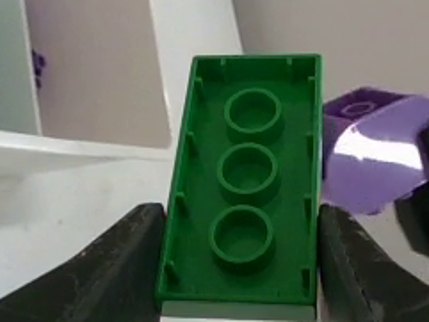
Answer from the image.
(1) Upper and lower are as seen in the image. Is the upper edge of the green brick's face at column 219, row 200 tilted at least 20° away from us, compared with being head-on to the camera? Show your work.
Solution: Normal (right, down, forward): x=-0.12, y=-0.65, z=-0.75
Result: yes
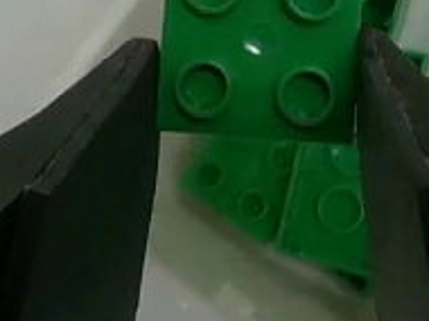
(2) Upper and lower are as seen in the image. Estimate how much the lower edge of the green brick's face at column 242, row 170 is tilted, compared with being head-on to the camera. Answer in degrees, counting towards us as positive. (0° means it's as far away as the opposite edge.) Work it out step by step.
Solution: Normal (right, down, forward): x=-0.29, y=-0.13, z=-0.95
Result: 7
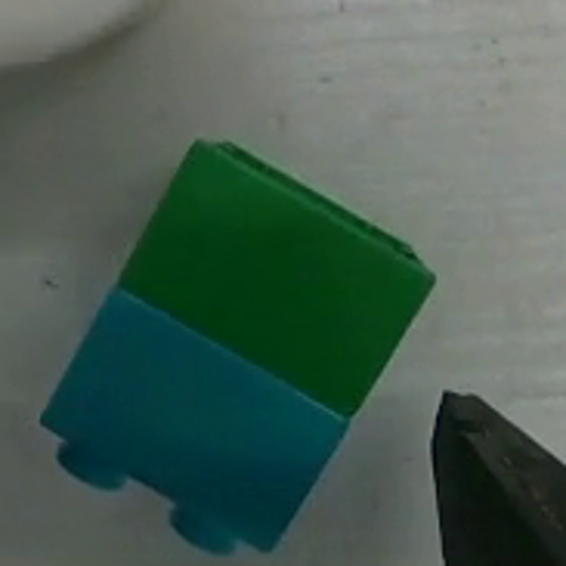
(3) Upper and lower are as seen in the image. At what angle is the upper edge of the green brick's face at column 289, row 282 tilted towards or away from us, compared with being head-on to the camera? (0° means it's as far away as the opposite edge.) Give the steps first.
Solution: Normal (right, down, forward): x=-0.02, y=0.10, z=-0.99
Result: towards us by 6°
